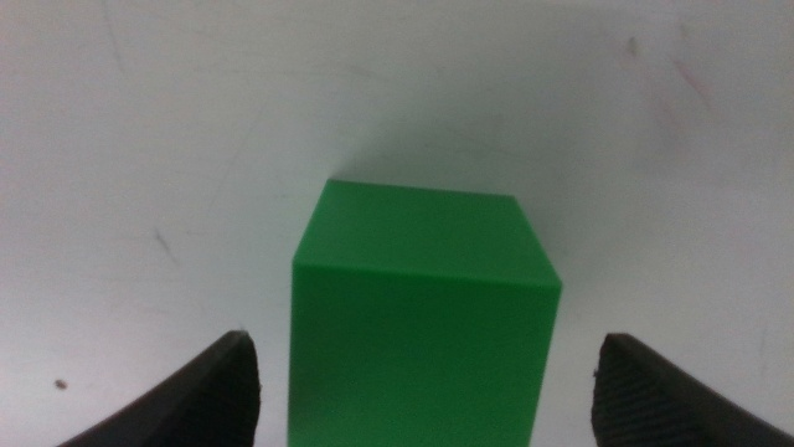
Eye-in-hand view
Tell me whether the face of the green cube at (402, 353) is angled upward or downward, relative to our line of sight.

Down

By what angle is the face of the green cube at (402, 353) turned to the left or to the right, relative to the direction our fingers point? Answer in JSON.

{"direction": "right", "degrees": 1}

